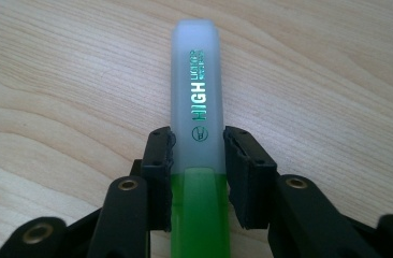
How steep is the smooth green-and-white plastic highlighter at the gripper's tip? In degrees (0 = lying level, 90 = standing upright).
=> 1 degree.
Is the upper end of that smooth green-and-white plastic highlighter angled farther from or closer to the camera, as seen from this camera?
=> Farther.
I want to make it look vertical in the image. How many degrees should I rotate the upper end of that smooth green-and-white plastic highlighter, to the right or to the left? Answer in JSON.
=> {"turn": "right", "degrees": 2}
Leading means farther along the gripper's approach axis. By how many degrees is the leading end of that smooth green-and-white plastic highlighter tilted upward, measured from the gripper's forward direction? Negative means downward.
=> 54
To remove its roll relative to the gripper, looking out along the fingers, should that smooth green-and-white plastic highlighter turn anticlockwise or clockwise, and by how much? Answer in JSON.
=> {"turn": "clockwise", "degrees": 1}
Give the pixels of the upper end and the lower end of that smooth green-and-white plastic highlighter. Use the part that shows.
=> (193, 20) and (203, 257)
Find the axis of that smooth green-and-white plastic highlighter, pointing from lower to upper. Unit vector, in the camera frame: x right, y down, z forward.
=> x=-0.04, y=-0.95, z=0.30
